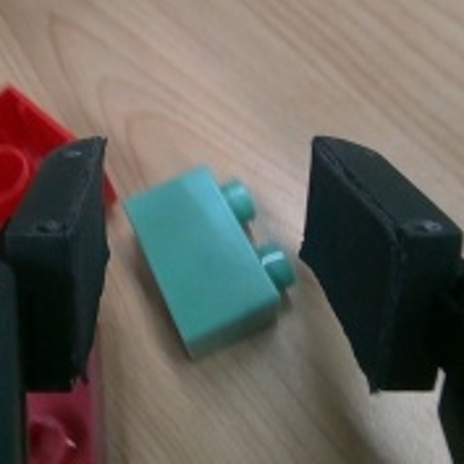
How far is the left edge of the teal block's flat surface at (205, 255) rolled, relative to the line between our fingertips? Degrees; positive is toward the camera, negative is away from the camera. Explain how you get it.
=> Normal (right, down, forward): [-0.03, -0.40, -0.91]
Line between the fingertips: [0.99, 0.00, 0.13]
Result: -9
